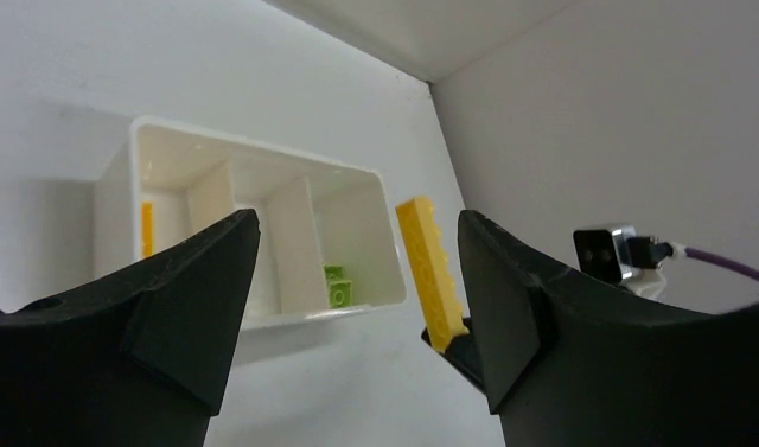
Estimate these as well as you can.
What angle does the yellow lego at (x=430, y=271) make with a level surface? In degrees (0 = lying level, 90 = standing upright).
0 degrees
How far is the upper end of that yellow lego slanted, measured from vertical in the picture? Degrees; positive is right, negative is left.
-16
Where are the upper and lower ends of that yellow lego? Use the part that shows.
(x=410, y=199) and (x=452, y=349)
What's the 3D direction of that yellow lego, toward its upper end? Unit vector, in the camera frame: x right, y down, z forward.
[-0.25, -0.95, 0.19]
